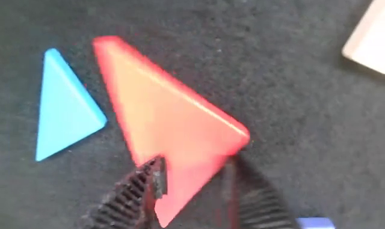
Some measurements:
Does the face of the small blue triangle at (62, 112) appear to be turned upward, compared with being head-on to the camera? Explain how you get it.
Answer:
Normal (right, down, forward): x=-0.09, y=0.43, z=-0.90
Result: No
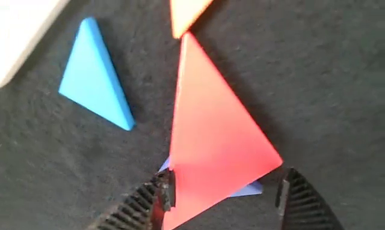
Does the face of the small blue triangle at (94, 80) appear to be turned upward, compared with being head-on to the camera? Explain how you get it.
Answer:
Normal (right, down, forward): x=-0.18, y=0.44, z=-0.88
Result: No
